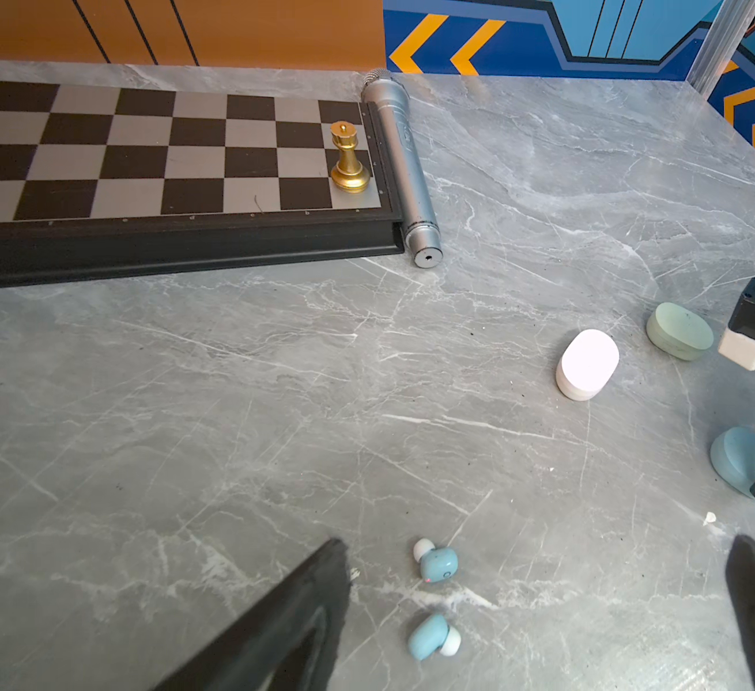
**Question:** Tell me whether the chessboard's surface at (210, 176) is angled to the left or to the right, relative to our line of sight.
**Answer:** left

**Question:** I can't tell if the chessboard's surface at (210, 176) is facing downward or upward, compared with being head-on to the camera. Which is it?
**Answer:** up

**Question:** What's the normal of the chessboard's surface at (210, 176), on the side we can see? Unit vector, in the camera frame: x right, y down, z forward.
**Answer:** (-0.08, -0.52, -0.85)

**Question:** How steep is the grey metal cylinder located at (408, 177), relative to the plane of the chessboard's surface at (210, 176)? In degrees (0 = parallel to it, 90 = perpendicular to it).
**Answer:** 4 deg

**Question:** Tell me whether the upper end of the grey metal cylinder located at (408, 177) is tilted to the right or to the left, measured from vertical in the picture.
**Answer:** left

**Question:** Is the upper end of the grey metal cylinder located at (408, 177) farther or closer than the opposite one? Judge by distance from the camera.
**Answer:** farther

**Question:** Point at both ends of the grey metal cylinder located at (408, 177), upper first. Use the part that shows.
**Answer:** (385, 68) and (428, 267)

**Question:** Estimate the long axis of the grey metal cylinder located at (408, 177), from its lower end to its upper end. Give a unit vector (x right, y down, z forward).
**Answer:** (-0.13, -0.88, 0.47)

